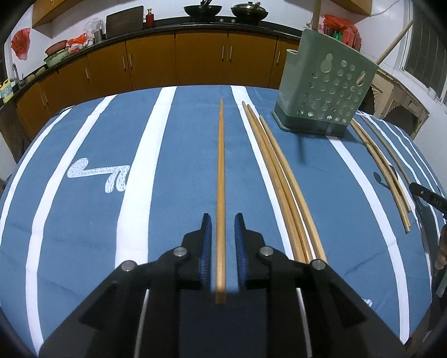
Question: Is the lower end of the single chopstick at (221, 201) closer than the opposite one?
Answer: Yep

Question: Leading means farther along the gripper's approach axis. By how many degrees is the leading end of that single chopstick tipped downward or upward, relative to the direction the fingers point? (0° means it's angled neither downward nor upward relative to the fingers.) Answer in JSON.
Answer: {"direction": "up", "degrees": 35}

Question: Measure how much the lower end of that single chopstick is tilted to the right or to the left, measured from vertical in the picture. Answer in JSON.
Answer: {"direction": "none", "degrees": 0}

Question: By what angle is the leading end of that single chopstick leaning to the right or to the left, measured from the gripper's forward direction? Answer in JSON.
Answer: {"direction": "none", "degrees": 0}

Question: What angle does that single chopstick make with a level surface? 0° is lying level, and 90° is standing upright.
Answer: 1°

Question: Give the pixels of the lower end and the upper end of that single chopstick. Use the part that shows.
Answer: (220, 303) and (221, 98)

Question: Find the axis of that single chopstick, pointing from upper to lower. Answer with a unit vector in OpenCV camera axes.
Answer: x=0.00, y=0.78, z=-0.63

